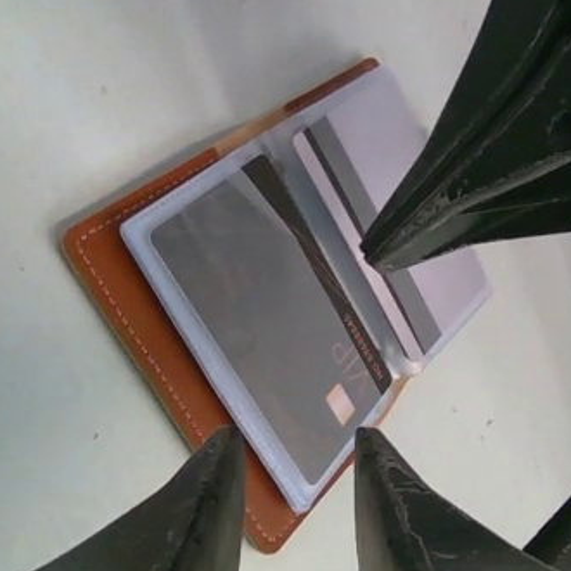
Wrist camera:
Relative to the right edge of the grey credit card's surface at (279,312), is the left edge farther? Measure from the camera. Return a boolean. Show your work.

Normal (right, down, forward): (0.70, -0.24, -0.67)
Result: false

